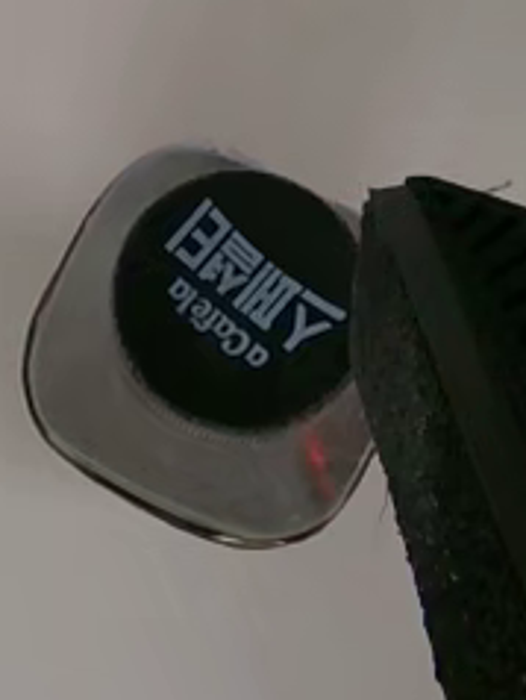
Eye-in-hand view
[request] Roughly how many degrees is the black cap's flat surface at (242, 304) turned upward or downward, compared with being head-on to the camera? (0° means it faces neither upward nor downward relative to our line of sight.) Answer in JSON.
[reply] {"direction": "up", "degrees": 6}
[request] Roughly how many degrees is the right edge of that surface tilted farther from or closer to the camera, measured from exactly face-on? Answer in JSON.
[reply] {"direction": "farther", "degrees": 7}
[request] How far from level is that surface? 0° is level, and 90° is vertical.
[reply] 2°.
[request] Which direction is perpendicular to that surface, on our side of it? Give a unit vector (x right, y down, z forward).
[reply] x=0.14, y=-0.07, z=-0.99
